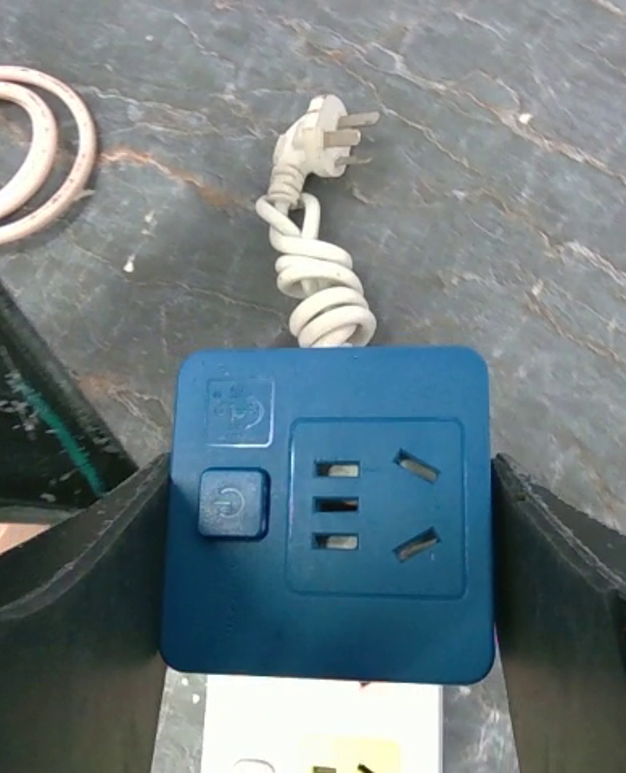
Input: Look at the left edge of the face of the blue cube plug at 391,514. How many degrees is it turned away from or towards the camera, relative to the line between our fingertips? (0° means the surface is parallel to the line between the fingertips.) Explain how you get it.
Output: Normal (right, down, forward): [-0.17, -0.23, -0.96]
Line between the fingertips: [1.00, 0.00, -0.04]
Result: 7° away
